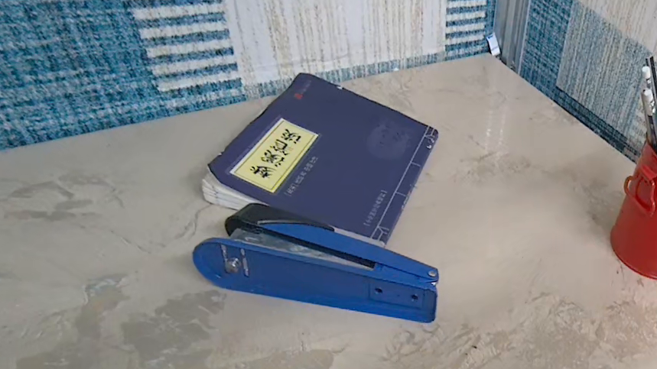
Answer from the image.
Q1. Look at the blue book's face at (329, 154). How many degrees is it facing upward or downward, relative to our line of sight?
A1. 54° up

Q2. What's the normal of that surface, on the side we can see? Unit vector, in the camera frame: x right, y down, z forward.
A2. [0.07, -0.78, -0.62]

